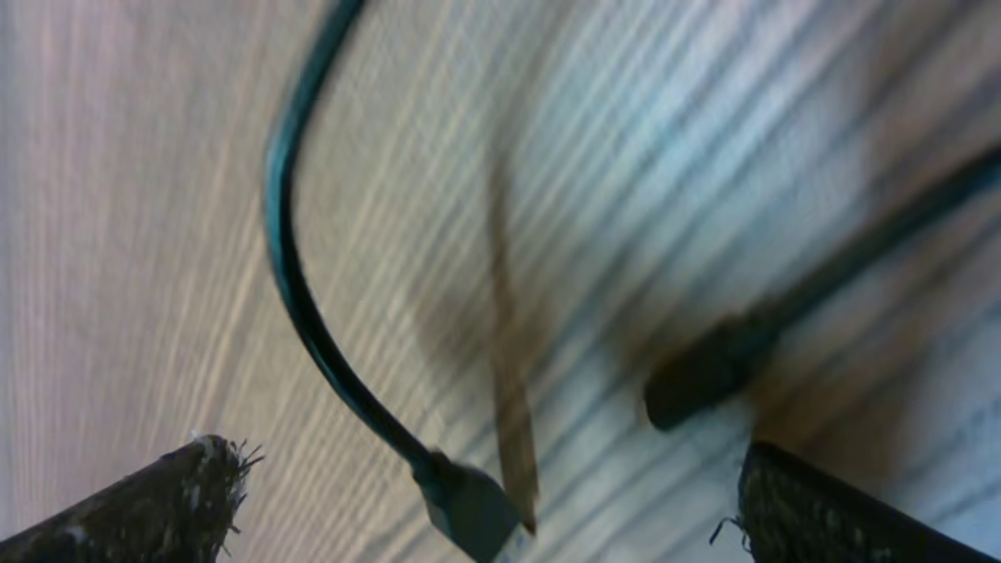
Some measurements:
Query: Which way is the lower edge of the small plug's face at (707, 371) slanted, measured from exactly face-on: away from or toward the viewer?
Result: away
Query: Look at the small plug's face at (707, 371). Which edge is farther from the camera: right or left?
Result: left
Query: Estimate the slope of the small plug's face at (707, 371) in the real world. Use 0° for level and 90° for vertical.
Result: 0 degrees
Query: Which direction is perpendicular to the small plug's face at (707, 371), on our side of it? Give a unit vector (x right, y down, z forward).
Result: (-0.48, 0.24, -0.84)
